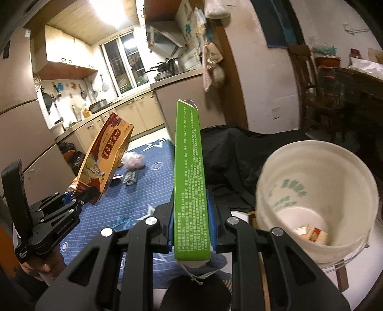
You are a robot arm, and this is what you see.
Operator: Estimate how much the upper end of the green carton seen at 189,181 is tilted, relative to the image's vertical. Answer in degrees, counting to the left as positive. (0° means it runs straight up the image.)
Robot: 3
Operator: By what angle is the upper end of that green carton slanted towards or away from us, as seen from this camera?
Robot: 35 deg away
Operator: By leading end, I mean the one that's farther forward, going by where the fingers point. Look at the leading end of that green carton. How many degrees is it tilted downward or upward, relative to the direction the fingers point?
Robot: 41 deg up
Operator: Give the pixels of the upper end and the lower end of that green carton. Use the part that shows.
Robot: 186,99 and 194,262
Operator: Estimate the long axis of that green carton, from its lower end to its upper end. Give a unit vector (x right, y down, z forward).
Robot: [-0.04, -0.82, 0.57]
